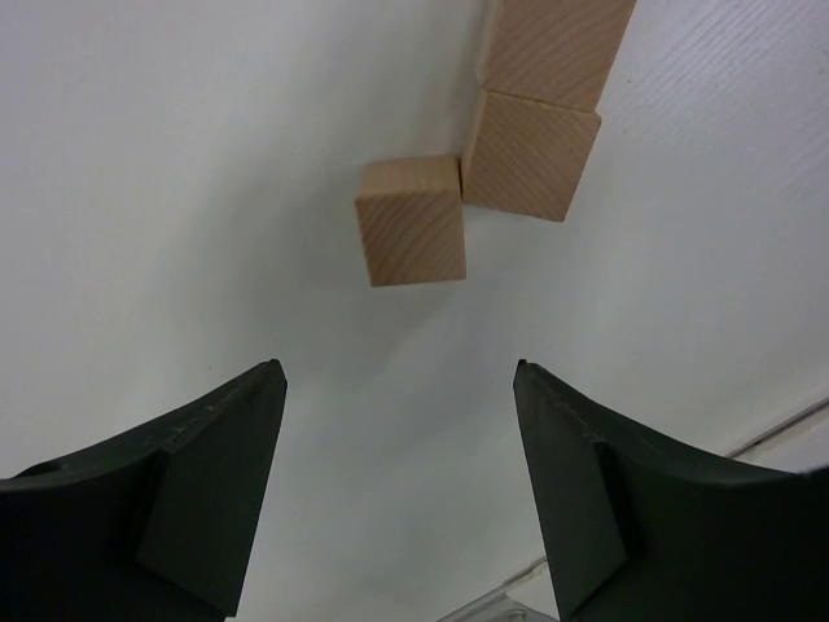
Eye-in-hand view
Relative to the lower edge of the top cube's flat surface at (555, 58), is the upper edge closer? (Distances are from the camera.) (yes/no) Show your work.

Normal (right, down, forward): (-0.06, 0.58, -0.81)
Result: yes

